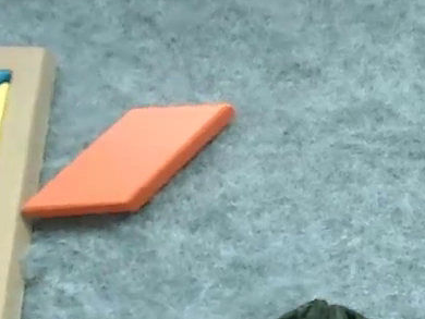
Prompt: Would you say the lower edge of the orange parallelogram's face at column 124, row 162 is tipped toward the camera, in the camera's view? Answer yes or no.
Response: yes

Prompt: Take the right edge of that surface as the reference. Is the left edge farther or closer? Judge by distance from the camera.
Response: farther

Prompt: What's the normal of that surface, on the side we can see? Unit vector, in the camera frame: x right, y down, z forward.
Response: [-0.25, -0.41, -0.88]

